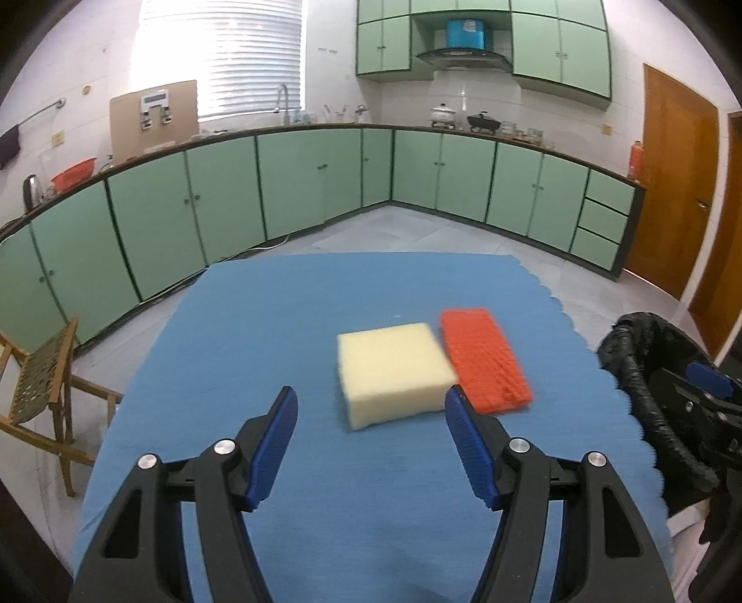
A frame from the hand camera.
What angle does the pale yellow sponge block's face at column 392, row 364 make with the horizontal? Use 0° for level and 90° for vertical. 2°.
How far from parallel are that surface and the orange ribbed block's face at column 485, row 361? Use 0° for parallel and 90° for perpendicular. 2°.
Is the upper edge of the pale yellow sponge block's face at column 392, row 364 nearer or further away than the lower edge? Further away.
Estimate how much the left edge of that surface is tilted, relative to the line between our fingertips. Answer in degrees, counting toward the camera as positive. 1
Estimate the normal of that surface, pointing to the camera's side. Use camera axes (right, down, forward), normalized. (0.03, -0.80, -0.60)
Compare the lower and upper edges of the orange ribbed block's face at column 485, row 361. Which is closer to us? Lower.
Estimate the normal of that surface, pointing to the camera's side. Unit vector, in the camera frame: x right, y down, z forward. (-0.01, -0.79, -0.61)
